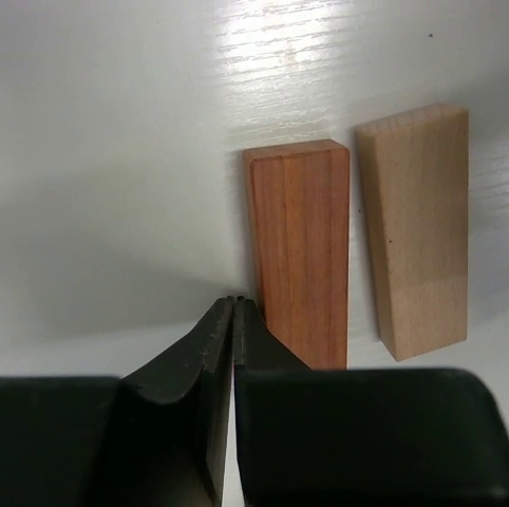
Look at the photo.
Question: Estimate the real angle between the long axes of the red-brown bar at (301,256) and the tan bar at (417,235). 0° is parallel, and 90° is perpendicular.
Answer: 6°

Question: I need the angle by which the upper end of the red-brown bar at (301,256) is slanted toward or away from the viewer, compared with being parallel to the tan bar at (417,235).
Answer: 0°

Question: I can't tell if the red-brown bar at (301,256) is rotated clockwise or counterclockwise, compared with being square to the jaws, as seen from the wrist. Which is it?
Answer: counterclockwise

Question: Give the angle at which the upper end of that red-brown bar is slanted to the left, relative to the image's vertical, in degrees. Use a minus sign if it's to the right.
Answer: 6

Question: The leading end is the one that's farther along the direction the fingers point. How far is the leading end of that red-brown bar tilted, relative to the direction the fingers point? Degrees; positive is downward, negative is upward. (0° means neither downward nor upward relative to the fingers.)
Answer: -67

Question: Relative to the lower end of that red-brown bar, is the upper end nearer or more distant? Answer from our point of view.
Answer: nearer

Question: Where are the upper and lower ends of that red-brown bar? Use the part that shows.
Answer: (290,143) and (312,370)

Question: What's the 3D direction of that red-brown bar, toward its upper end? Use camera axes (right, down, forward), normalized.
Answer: x=-0.14, y=-0.88, z=-0.45

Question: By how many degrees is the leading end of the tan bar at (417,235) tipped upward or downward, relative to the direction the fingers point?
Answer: 67° upward

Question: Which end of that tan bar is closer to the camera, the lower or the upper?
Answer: the upper end

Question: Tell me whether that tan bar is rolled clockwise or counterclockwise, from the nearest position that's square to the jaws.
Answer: counterclockwise

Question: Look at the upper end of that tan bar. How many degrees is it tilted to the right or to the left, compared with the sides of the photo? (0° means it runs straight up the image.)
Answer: 4° to the left

